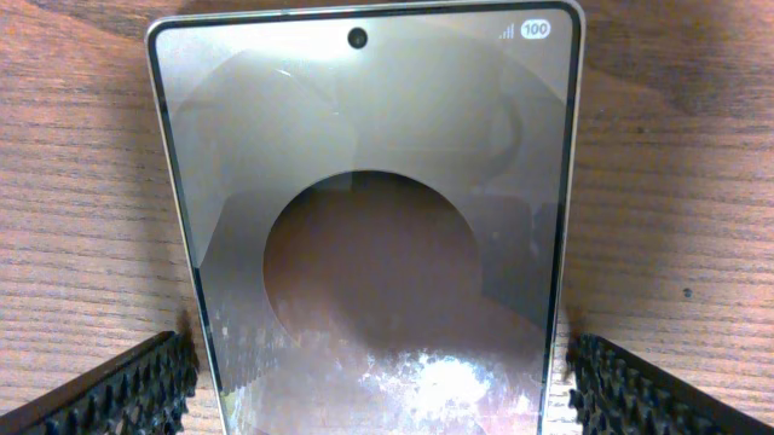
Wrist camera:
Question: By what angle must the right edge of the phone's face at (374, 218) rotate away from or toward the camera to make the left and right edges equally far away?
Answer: turn it 2° away from the camera

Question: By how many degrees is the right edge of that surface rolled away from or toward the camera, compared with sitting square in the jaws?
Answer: 0°

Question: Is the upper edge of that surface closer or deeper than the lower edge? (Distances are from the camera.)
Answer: closer

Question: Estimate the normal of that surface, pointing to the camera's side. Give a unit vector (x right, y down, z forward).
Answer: (-0.01, 0.28, -0.96)

